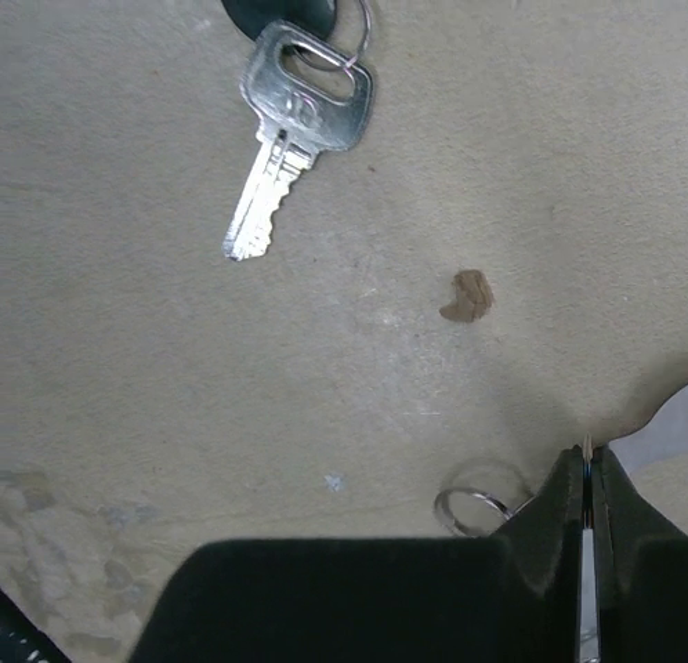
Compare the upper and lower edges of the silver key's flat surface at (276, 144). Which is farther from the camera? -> The lower edge.
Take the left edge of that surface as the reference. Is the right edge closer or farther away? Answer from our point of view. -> Closer.
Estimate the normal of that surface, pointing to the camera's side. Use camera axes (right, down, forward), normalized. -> (-0.23, 0.44, -0.87)
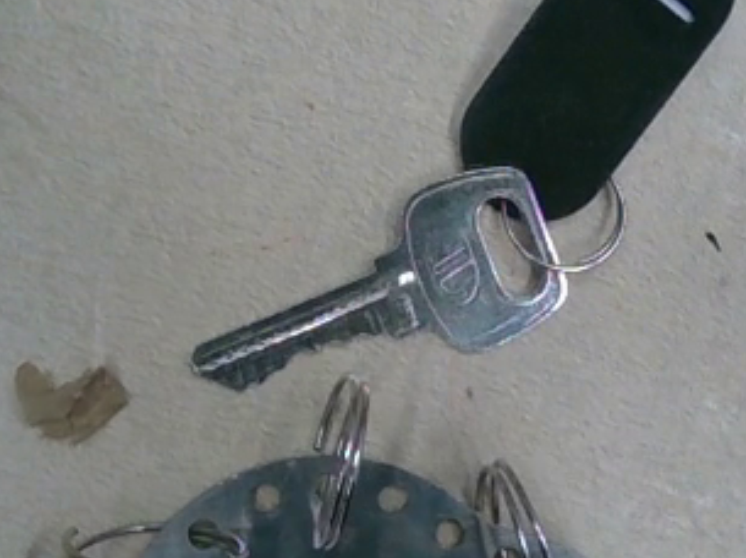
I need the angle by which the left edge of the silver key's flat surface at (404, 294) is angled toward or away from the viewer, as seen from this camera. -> 5 degrees toward the viewer.
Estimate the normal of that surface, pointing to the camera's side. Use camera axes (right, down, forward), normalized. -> (0.06, 0.12, -0.99)
